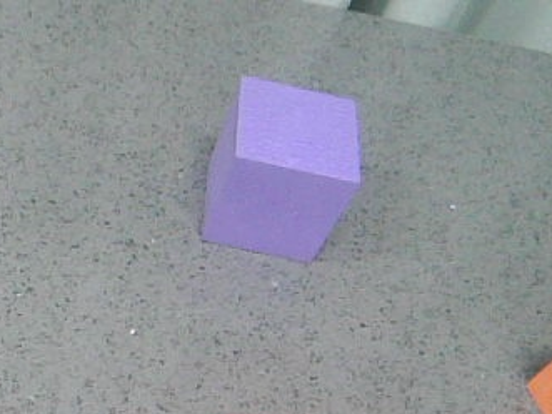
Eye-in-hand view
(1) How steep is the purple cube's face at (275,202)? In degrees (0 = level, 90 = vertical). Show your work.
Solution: Normal (right, down, forward): (0.01, 0.70, -0.71)
Up: (0.32, -0.68, -0.67)
Result: 90 degrees.
